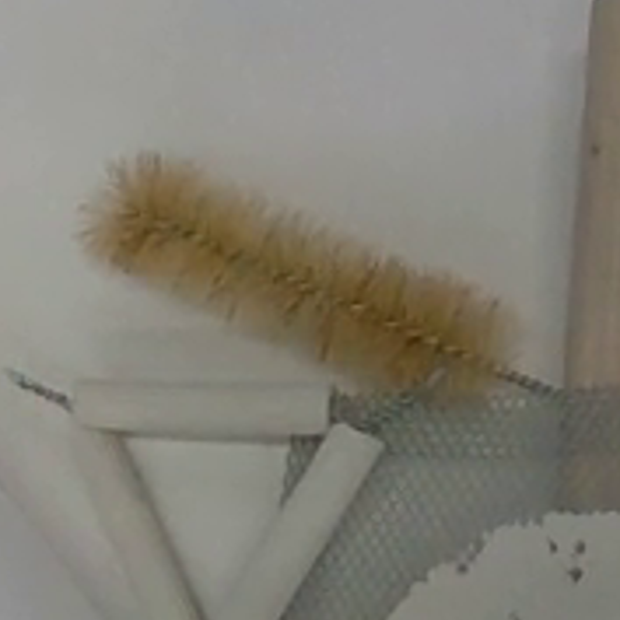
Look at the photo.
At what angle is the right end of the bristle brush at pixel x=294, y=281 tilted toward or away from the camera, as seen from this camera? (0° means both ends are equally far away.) Toward by 20°
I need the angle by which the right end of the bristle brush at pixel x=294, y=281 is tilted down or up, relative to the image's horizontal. Down by 23°
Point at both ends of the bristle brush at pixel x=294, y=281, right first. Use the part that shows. x=504, y=372 and x=94, y=195
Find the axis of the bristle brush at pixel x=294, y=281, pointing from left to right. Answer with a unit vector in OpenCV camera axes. x=0.86, y=0.40, z=-0.31
